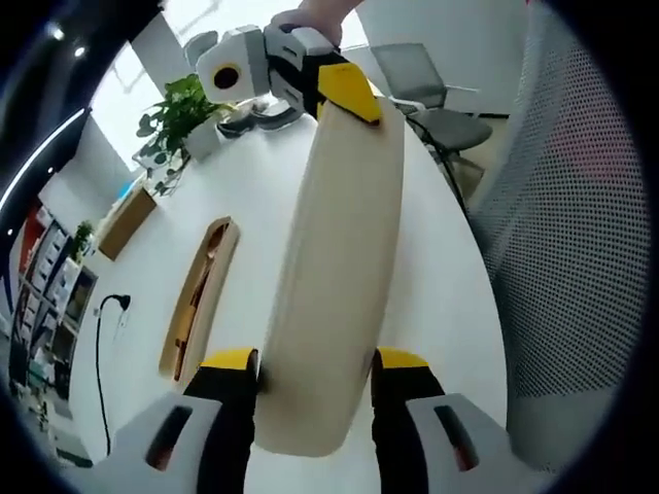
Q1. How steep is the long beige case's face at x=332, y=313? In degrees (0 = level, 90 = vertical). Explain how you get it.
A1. Normal (right, down, forward): [0.19, -0.20, -0.96]
Up: [-0.30, -0.59, -0.75]
Result: 38 degrees.

